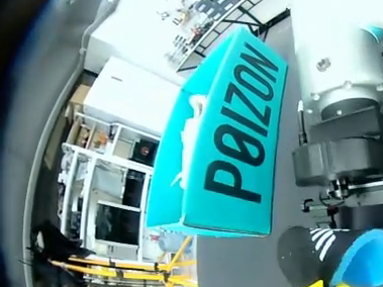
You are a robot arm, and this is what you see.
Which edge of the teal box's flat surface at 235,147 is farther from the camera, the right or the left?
The right edge.
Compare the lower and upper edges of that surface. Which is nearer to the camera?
The lower edge.
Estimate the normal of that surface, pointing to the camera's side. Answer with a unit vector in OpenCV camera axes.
x=0.39, y=-0.32, z=-0.86
